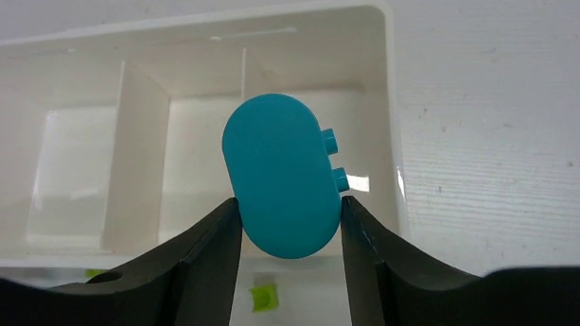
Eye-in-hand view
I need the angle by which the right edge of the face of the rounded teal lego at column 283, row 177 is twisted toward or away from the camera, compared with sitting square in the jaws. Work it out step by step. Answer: Normal (right, down, forward): (-0.13, 0.02, -0.99)
Line between the fingertips: (1.00, -0.01, -0.05)
Result: Toward by 5°
